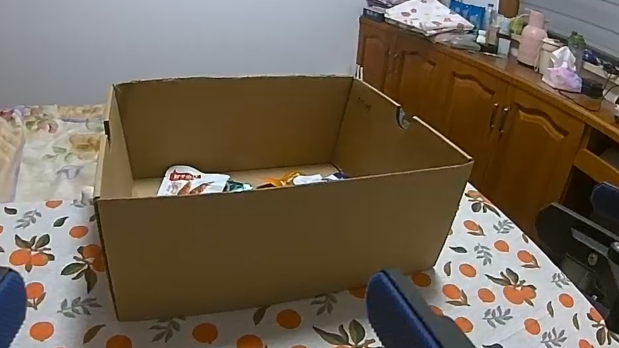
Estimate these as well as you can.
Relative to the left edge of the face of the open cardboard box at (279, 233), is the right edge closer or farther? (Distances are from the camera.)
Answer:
farther
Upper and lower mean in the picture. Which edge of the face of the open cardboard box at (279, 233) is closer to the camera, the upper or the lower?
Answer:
upper
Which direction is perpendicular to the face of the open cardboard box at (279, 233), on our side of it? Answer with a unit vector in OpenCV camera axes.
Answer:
x=0.37, y=0.54, z=-0.75
